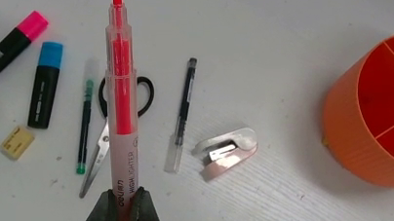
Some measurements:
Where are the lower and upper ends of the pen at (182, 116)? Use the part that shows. (171, 172) and (194, 58)
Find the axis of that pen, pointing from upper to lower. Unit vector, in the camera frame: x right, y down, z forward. (-0.17, 0.92, -0.35)
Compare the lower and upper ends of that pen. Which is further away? Upper.
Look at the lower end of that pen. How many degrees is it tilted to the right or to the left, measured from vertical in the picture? Left by 11 degrees.
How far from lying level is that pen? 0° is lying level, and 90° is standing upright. 1 degree.
